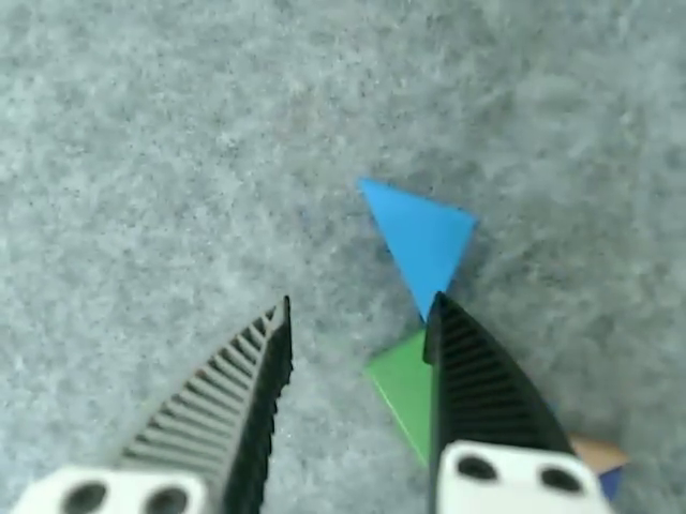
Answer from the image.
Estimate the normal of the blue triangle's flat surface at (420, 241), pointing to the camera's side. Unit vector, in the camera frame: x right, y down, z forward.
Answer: (-0.12, 0.13, -0.98)
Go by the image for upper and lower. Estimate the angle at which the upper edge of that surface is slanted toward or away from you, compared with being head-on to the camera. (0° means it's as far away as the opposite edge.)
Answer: Toward by 6 degrees
